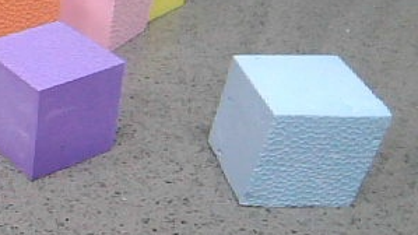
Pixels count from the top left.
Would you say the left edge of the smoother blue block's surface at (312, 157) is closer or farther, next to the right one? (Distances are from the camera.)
closer
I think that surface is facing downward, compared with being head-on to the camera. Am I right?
yes
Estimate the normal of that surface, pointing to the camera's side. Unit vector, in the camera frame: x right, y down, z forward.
[0.28, 0.55, -0.79]
